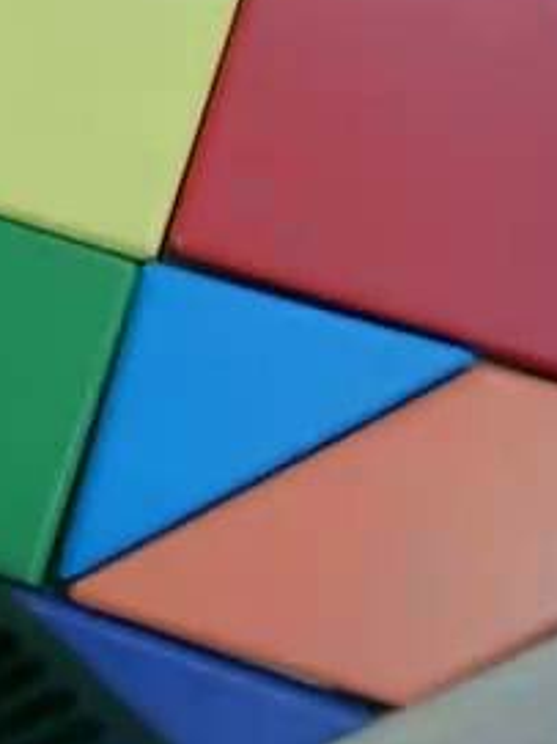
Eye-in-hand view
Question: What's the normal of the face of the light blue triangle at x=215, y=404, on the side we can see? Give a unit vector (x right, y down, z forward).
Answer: (0.23, -0.05, -0.97)

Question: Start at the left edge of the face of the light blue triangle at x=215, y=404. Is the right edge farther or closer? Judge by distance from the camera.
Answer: Farther

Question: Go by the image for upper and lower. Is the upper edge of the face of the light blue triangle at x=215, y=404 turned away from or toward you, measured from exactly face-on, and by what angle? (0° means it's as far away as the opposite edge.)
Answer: 2 degrees away from me

